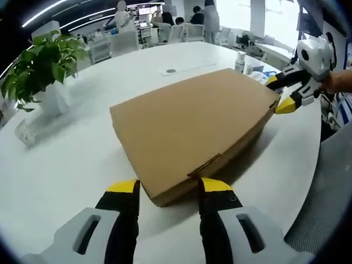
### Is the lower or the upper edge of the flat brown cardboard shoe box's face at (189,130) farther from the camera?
upper

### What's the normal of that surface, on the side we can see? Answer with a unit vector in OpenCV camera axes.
[-0.01, -0.65, -0.76]

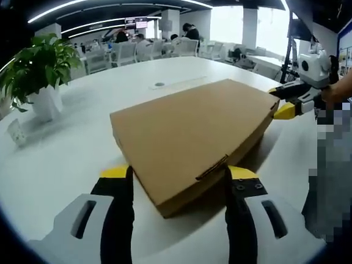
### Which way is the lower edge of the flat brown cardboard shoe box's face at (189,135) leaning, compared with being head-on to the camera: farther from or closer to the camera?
closer

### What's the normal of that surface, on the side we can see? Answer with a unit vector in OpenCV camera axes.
[-0.01, -0.74, -0.67]

